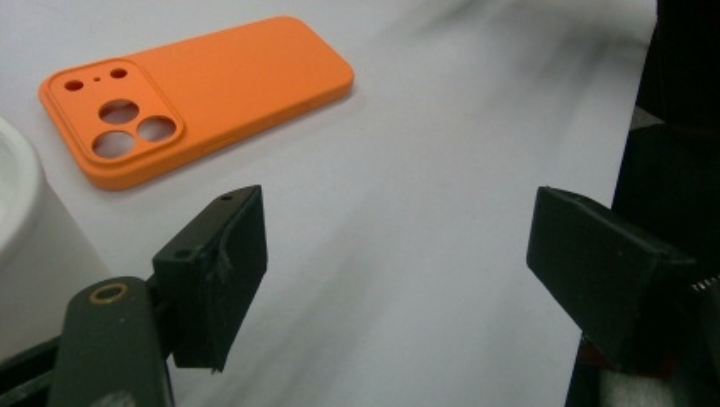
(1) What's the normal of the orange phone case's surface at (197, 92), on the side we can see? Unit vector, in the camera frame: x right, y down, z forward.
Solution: (0.21, -0.53, -0.82)
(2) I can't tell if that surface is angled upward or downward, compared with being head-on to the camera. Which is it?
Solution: Up.
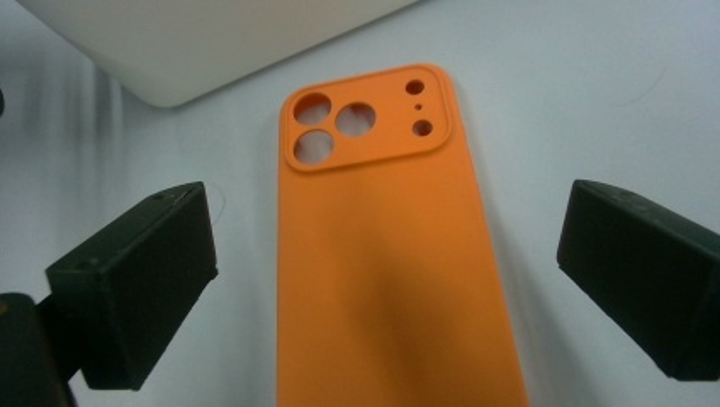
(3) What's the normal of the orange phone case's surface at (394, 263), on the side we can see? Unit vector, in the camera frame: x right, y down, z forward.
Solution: (-0.19, -0.38, -0.91)
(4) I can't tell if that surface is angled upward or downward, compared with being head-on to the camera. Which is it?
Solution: Up.
